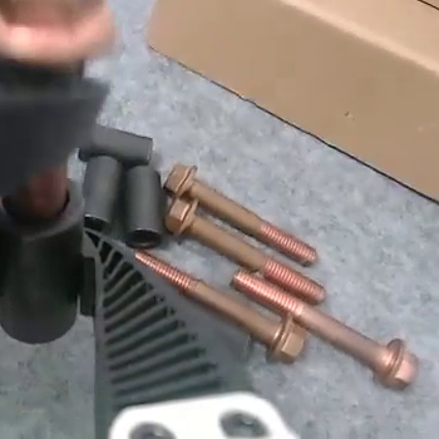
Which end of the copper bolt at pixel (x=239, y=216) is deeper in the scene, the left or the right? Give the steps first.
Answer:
Ends: right (x=315, y=261); left (x=169, y=175)
Axis, left to right (right, down, forward): (0.84, 0.50, 0.19)
Result: right
